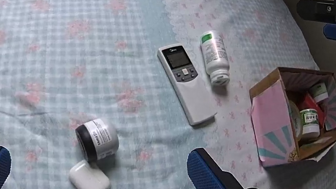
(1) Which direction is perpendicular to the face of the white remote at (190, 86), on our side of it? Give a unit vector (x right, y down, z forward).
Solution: [0.31, -0.37, -0.87]
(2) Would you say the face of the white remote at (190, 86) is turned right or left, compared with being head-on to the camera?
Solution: Right.
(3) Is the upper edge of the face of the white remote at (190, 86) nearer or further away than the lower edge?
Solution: Further away.
